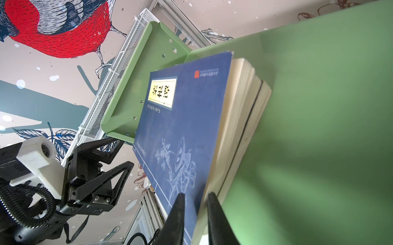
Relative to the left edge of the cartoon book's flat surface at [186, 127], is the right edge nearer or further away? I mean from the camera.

Nearer

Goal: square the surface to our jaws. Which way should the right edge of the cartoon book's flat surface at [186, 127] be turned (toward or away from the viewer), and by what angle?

Turn it 53° away from the viewer

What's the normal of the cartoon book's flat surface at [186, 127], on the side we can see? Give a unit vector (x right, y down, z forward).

x=-0.79, y=-0.14, z=-0.59

